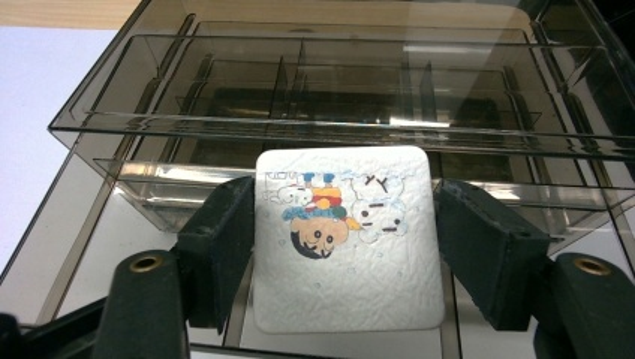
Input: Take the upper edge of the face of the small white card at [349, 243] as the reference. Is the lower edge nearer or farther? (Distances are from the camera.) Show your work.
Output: Normal (right, down, forward): x=-0.01, y=-0.36, z=-0.93
Result: Nearer.
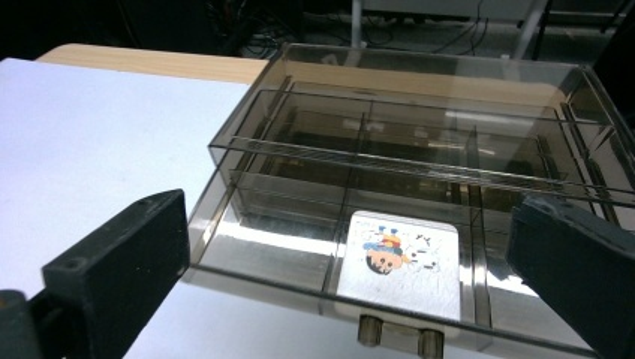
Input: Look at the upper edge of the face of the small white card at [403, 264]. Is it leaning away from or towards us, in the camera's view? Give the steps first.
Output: Normal (right, down, forward): x=-0.05, y=-0.65, z=-0.76
Result: Away.
